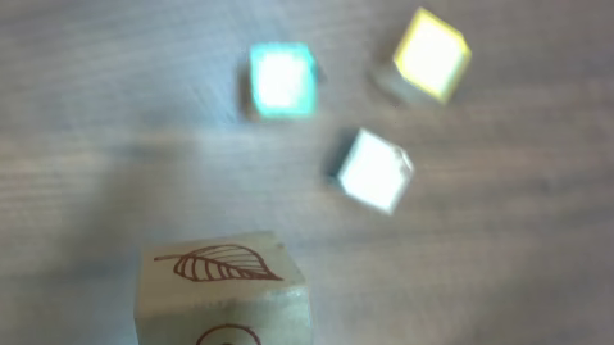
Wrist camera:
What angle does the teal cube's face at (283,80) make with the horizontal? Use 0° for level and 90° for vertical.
2°
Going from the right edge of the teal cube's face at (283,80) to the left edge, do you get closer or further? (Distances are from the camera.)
Closer
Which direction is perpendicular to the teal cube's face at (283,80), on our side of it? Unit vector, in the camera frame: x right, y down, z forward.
[0.27, 0.08, -0.96]
